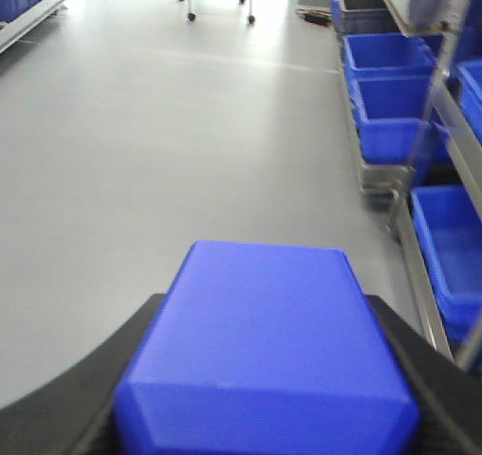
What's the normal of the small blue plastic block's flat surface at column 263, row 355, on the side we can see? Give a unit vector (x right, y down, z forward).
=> x=0.04, y=-0.90, z=-0.43
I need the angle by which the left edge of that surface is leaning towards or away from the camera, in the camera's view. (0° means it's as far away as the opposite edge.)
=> 5° towards
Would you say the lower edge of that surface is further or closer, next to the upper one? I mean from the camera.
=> Closer
